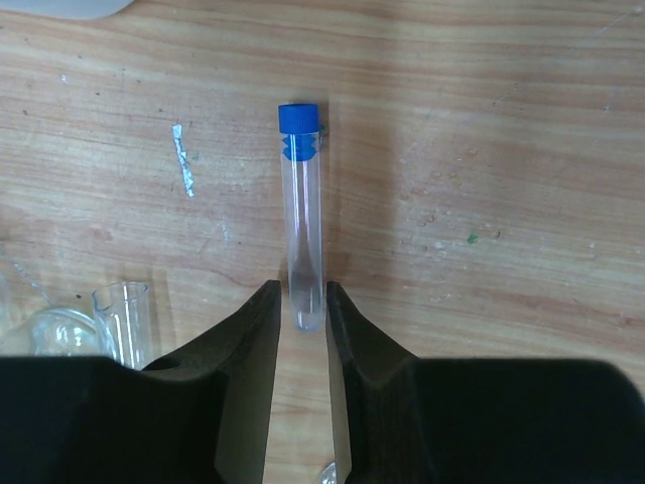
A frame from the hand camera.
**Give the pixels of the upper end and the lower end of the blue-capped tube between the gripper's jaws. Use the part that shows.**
(x=297, y=104) and (x=307, y=331)

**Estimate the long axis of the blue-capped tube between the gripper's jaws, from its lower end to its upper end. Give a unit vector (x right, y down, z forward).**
[-0.02, -0.90, -0.43]

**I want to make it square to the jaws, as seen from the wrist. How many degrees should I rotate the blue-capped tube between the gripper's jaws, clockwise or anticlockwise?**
turn it clockwise by 2°

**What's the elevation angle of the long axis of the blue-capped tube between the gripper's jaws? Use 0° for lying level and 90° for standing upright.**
4°

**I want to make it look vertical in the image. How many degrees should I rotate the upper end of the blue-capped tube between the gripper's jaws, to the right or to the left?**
turn it to the right by 3°

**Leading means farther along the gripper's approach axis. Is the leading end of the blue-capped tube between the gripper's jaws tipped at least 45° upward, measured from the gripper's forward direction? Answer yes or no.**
yes

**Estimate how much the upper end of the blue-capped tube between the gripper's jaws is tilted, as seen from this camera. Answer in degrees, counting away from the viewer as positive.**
-24

